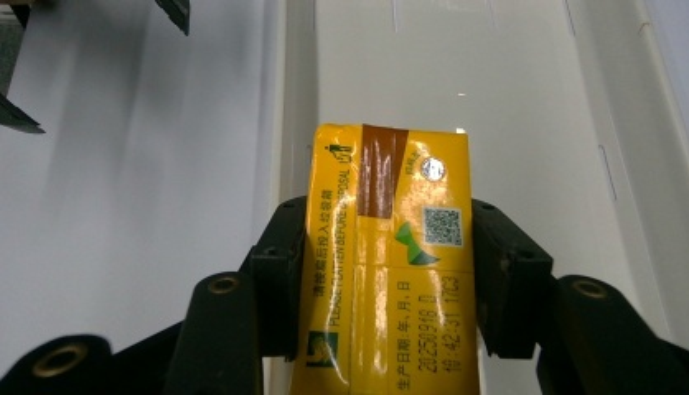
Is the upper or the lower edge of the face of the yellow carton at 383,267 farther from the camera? the upper edge
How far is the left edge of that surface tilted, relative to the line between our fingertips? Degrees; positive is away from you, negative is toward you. 1
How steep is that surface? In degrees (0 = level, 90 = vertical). 3 deg
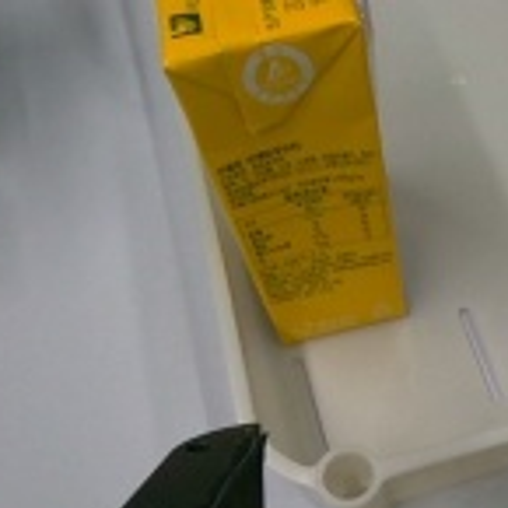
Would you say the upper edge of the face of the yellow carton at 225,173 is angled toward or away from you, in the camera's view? toward me
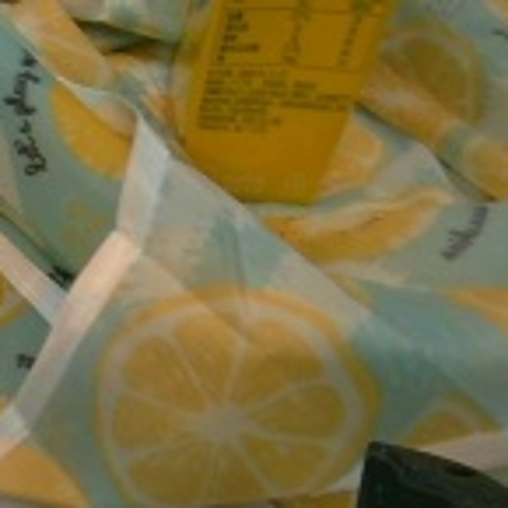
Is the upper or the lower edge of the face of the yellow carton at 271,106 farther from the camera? the lower edge
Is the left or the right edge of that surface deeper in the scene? the right edge
